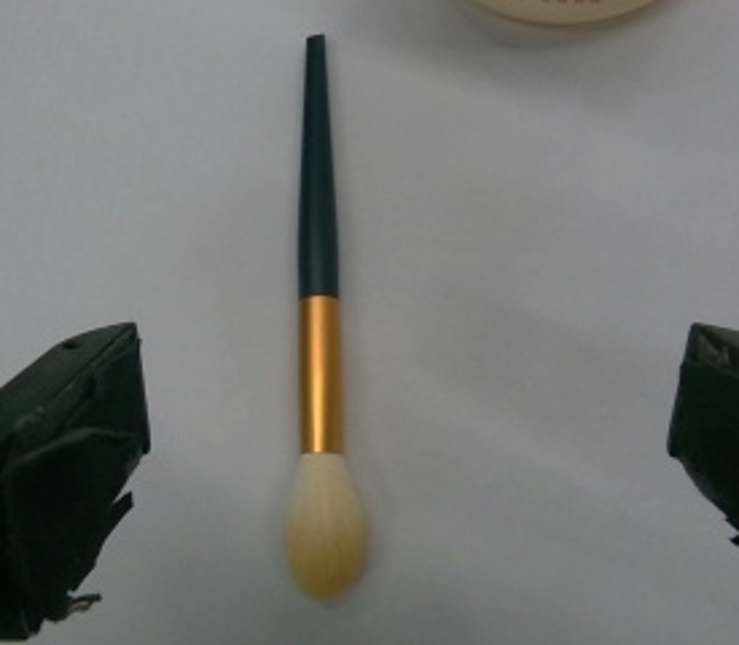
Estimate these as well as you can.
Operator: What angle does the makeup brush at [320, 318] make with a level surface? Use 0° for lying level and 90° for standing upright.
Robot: 1°.
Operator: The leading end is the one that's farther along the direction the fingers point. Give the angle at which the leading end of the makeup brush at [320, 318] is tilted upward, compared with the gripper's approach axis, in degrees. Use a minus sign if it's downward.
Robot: 56
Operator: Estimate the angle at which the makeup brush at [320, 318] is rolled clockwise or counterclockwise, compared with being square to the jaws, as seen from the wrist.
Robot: Counterclockwise by 2°.
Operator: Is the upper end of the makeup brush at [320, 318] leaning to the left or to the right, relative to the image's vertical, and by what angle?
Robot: To the left by 1°.
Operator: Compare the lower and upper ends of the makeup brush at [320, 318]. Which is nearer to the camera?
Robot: The lower end.
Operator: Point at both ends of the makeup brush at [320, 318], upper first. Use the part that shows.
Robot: [315, 36] and [324, 598]
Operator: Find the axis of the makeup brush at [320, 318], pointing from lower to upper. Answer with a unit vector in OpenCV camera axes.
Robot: (-0.04, -0.96, 0.28)
